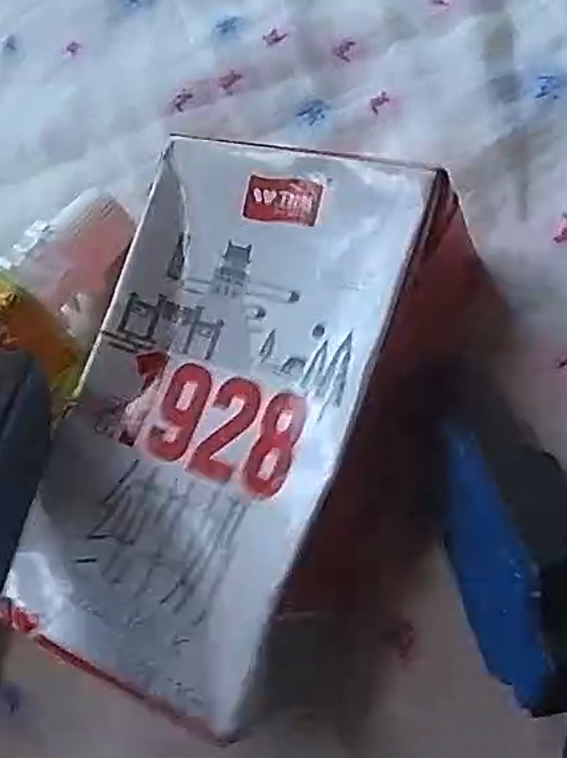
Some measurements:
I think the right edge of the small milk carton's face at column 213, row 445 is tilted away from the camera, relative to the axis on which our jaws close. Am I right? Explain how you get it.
Normal (right, down, forward): x=-0.45, y=-0.23, z=-0.86
Line between the fingertips: x=1.00, y=-0.01, z=0.08
Result: Nope

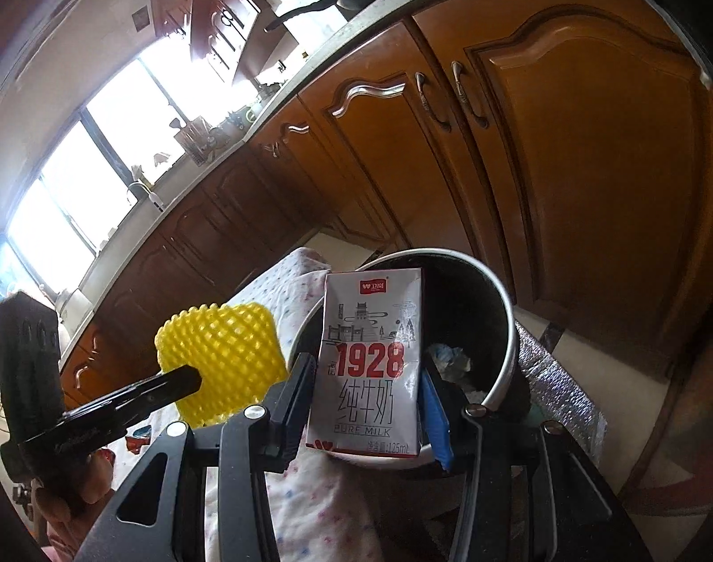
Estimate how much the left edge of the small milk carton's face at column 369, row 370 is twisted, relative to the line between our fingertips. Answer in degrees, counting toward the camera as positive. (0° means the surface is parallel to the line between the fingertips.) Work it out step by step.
Normal (right, down, forward): x=-0.28, y=-0.45, z=-0.85
Line between the fingertips: x=1.00, y=0.00, z=-0.02
Result: -15

